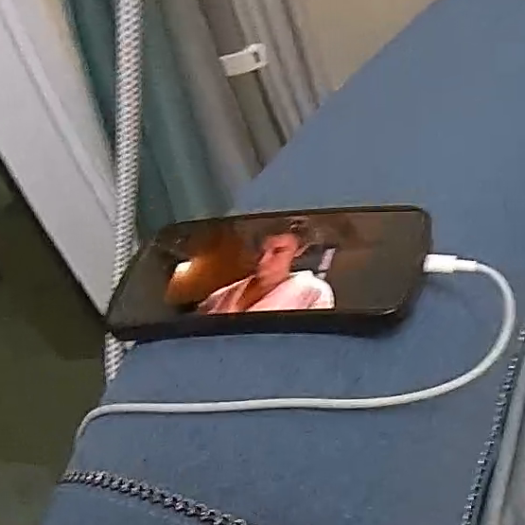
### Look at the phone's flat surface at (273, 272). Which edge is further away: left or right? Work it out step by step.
Normal (right, down, forward): [-0.30, -0.71, -0.64]
Result: Left

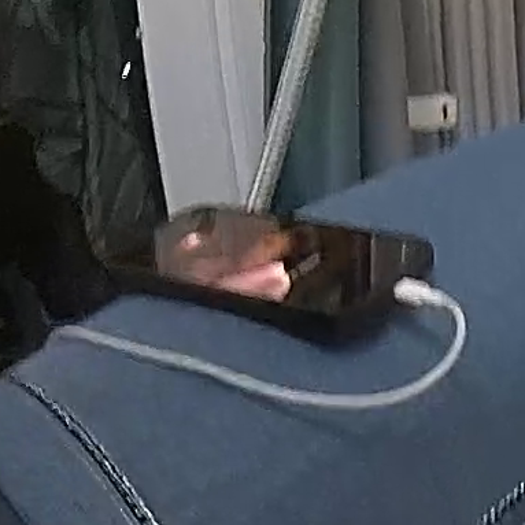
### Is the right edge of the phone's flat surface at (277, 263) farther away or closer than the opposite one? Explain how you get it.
Normal (right, down, forward): [-0.17, -0.89, -0.43]
Result: Closer

